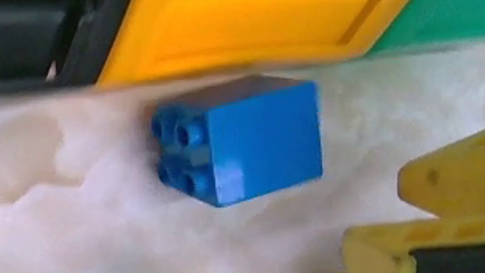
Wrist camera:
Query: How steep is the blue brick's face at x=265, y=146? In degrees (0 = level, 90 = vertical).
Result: 12 degrees.
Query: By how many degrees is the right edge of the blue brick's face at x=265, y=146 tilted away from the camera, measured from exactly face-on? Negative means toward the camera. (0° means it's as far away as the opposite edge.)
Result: 43
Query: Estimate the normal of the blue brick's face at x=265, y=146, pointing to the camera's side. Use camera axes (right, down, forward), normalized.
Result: [0.65, 0.03, -0.76]
